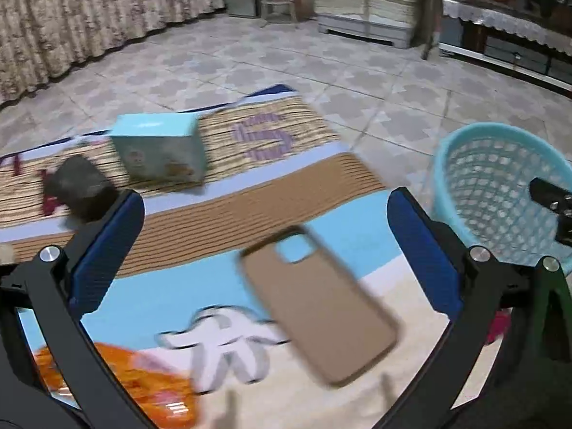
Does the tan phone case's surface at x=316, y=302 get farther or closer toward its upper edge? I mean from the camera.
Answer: Farther.
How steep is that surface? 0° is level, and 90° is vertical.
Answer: 2 degrees.
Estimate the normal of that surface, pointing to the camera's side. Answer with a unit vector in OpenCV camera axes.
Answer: x=-0.03, y=-0.63, z=-0.77
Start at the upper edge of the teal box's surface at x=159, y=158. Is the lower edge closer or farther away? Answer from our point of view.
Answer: Farther away.
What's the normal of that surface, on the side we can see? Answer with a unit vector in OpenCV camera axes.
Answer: x=-0.03, y=0.76, z=-0.65
